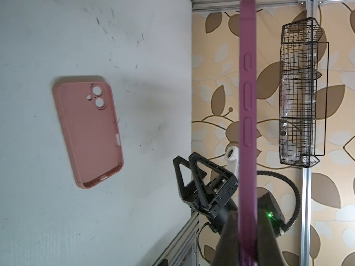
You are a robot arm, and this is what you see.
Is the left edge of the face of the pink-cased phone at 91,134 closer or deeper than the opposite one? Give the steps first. Normal (right, down, forward): (0.85, 0.04, -0.52)
Result: closer
